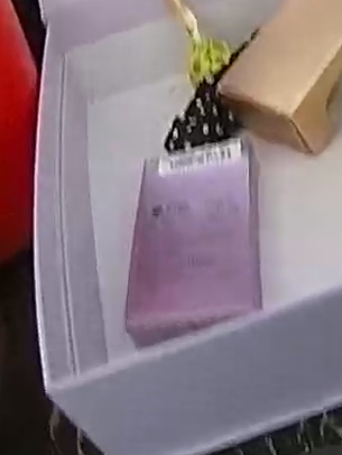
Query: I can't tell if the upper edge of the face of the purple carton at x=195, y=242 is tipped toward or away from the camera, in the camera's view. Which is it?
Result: away from the camera
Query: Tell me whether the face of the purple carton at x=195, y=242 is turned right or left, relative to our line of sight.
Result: left
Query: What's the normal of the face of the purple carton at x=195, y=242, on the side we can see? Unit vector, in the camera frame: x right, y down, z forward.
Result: x=-0.29, y=-0.64, z=-0.71
